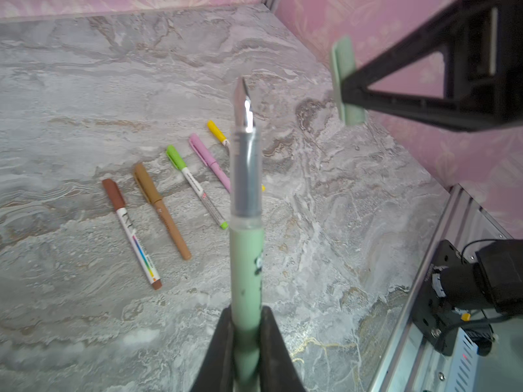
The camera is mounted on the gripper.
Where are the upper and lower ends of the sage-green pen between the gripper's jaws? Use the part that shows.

[245, 77] and [247, 390]

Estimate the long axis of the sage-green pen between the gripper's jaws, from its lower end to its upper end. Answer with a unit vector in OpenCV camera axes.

(0.01, -0.98, -0.20)

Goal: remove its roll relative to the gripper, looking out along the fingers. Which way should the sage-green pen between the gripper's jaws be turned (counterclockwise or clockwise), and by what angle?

0°

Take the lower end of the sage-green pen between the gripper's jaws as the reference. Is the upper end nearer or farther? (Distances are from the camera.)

nearer

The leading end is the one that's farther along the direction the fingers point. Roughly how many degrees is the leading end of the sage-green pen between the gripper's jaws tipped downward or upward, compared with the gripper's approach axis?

upward by 74°

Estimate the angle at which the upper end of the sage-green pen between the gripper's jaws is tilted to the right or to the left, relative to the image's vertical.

0°

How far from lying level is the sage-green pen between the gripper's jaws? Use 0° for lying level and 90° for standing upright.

37°

